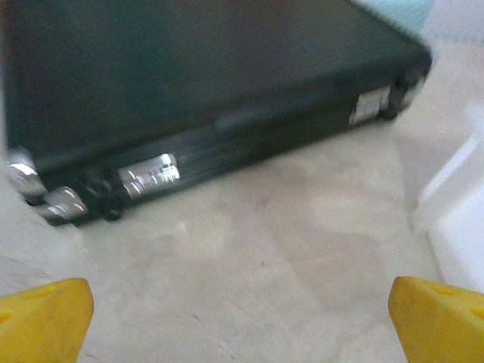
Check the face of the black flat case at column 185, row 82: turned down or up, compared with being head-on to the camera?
up
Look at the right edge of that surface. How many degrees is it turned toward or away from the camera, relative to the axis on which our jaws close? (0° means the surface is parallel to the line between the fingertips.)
4° away
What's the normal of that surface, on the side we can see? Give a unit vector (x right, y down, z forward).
x=0.08, y=-0.60, z=-0.79
